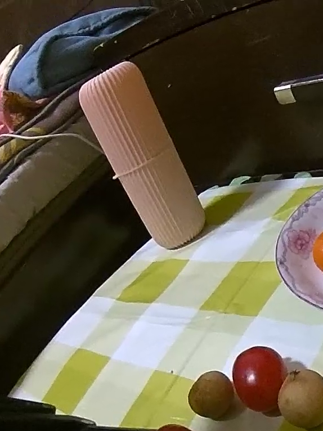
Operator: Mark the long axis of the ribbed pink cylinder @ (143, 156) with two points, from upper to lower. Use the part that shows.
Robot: (106, 70) and (185, 242)
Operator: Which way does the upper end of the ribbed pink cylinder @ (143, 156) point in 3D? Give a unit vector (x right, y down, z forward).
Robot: x=-0.45, y=-0.83, z=-0.31
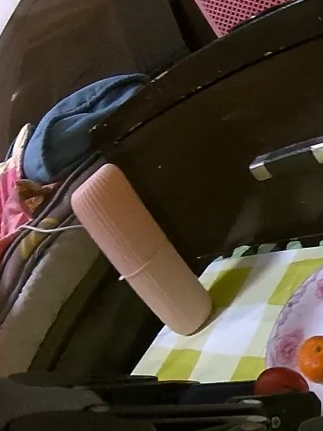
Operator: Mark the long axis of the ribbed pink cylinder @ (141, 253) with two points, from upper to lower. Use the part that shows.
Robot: (89, 177) and (200, 326)
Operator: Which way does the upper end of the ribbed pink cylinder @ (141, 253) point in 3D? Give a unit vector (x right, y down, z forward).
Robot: x=-0.58, y=-0.79, z=-0.22
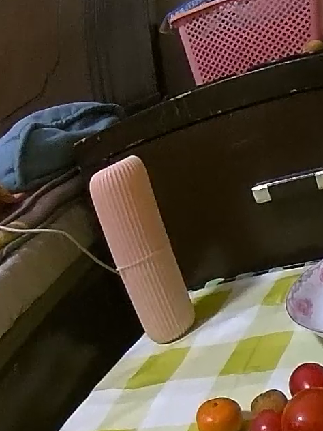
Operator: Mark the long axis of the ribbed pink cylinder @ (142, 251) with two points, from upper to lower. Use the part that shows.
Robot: (112, 163) and (178, 337)
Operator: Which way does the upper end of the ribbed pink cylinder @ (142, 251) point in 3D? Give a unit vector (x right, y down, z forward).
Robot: x=-0.37, y=-0.92, z=-0.15
